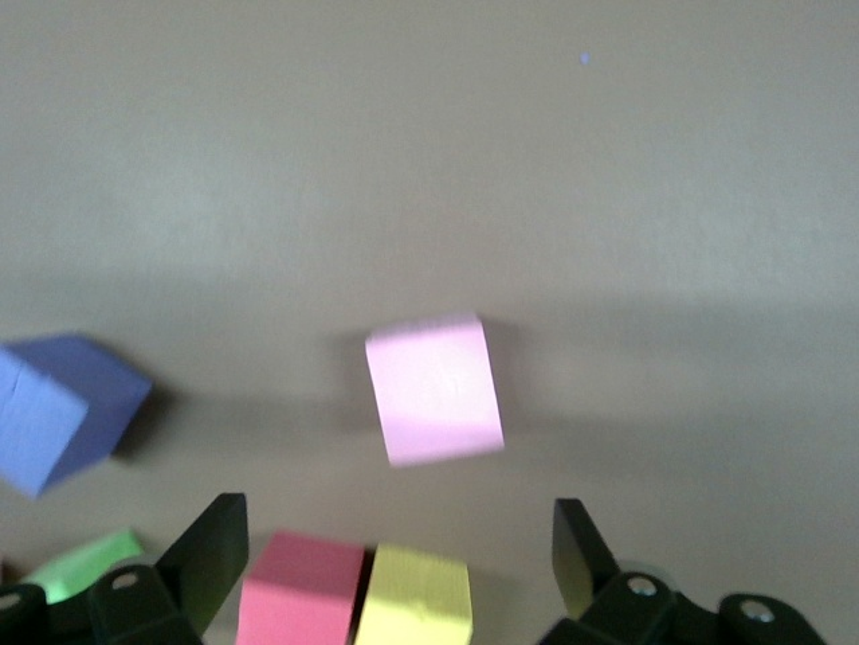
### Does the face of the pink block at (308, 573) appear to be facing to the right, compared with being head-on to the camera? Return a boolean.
True

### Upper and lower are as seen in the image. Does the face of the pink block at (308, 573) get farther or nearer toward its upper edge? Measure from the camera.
Farther.

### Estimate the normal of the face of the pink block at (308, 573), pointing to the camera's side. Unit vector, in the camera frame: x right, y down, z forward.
x=0.20, y=-0.97, z=-0.11

